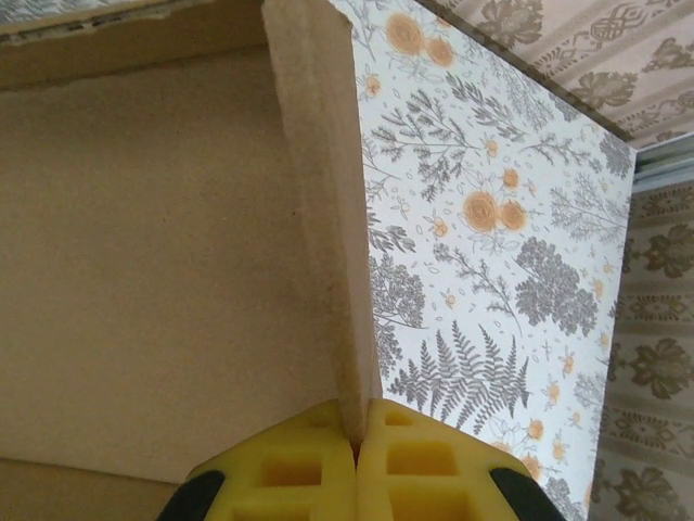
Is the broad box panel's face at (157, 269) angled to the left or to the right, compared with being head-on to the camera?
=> To the left.
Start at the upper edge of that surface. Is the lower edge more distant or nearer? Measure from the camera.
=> More distant.
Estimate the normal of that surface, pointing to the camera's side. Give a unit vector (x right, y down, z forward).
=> (-0.24, 0.19, -0.95)
